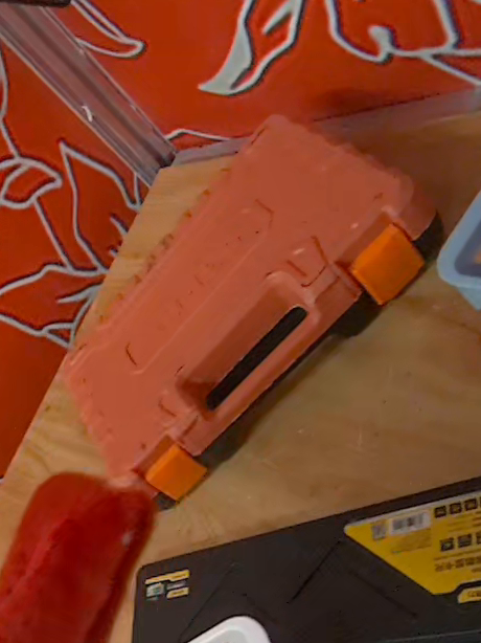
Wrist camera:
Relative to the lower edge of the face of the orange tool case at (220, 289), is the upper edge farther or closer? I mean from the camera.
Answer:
Farther.
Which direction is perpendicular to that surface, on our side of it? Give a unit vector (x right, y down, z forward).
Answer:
(-0.56, -0.52, -0.64)
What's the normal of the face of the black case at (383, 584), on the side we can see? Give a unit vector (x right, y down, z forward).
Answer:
(-0.57, -0.52, -0.64)
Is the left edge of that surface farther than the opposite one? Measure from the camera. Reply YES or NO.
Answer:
YES
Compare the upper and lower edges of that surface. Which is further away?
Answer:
Upper.
